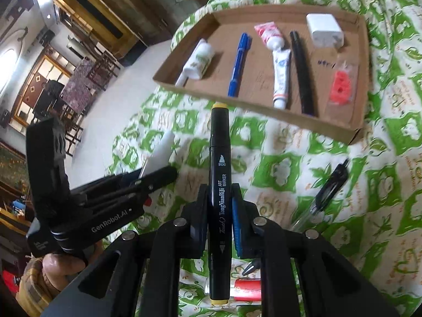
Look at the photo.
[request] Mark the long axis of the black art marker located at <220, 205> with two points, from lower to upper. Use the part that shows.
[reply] <220, 304> and <219, 103>
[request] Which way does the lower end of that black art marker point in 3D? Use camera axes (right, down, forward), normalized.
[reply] [-0.01, 0.94, -0.34]
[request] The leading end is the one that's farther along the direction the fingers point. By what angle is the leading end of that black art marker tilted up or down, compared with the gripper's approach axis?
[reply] Up by 50 degrees
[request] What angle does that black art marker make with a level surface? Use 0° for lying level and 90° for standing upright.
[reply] 2 degrees
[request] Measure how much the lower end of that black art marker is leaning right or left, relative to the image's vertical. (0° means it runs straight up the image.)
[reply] 0 degrees
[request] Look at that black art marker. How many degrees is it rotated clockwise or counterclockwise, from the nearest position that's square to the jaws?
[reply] Counterclockwise by 1 degree
